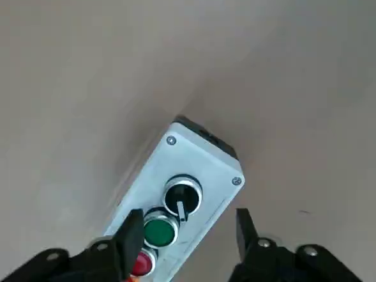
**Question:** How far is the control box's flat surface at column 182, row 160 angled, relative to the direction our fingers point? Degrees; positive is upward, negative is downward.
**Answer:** -6

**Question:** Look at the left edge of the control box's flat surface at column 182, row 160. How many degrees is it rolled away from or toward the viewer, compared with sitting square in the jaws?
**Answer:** 1° toward.

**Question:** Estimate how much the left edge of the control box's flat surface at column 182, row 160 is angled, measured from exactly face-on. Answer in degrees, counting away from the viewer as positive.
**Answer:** 5

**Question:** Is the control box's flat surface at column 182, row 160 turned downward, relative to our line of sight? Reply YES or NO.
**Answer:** YES

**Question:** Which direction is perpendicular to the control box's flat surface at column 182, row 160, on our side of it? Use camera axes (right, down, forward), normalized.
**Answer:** [-0.06, 0.26, -0.96]

